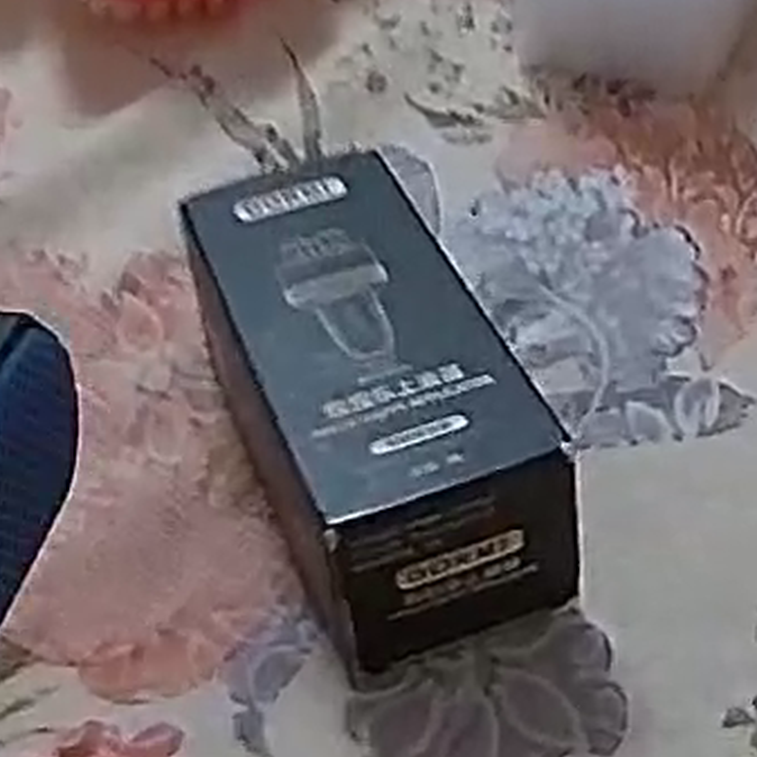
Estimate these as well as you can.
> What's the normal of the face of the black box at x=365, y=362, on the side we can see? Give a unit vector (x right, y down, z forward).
[-0.09, -0.69, -0.72]
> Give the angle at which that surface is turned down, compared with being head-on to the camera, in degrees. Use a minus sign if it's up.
-45
